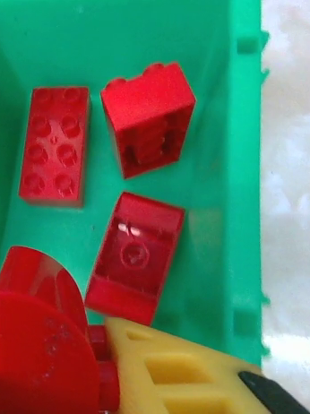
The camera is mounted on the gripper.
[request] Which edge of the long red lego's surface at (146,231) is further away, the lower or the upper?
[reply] the upper edge
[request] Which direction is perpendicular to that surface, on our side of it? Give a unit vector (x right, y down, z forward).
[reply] x=0.02, y=-0.25, z=-0.97
